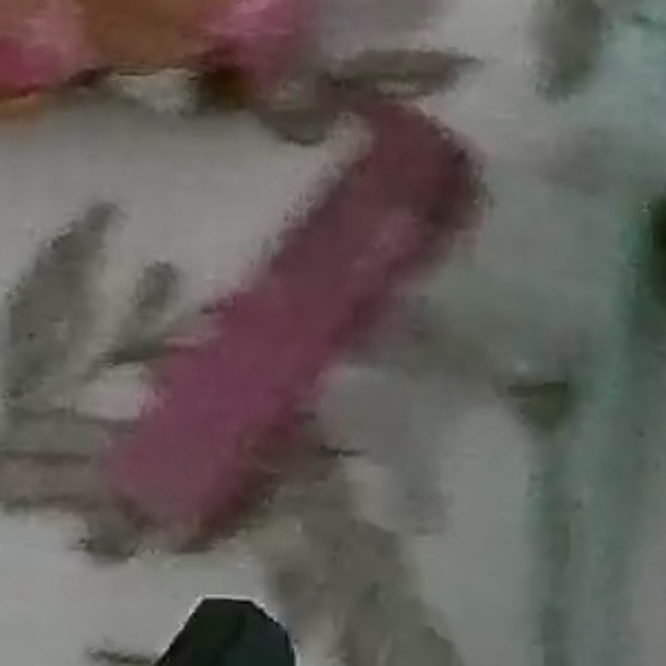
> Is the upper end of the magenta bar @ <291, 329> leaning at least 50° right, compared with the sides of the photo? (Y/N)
N
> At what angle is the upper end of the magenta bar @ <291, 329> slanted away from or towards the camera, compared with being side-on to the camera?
Away from the camera by 6°.
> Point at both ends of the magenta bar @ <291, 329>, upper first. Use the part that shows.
<452, 133> and <137, 528>
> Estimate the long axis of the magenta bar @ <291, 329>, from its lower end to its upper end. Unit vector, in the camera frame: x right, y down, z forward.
x=0.62, y=-0.77, z=0.12
